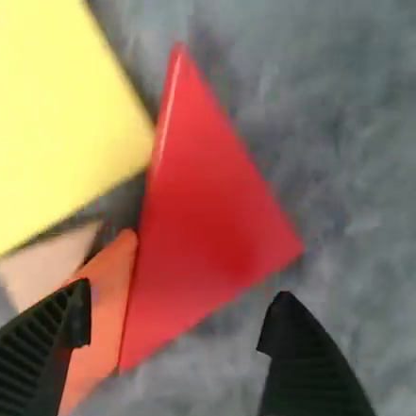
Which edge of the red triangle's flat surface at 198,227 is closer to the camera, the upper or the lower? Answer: upper
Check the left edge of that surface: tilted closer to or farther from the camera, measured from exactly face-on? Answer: closer
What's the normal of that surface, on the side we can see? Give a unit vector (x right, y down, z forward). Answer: (0.27, 0.33, -0.90)
